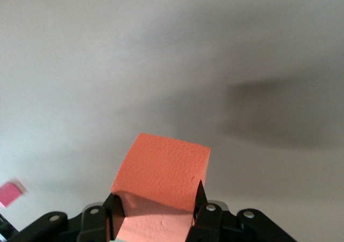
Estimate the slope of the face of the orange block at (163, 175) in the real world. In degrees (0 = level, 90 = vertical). 85°
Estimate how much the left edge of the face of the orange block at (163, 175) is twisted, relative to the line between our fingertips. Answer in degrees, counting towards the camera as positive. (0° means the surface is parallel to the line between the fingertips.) 1
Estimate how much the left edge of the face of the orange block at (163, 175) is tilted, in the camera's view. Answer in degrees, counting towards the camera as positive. -2
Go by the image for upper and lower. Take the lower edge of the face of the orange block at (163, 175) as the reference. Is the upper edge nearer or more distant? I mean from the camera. more distant
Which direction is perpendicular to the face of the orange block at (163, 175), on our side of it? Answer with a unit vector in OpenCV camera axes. x=0.00, y=-0.77, z=-0.64
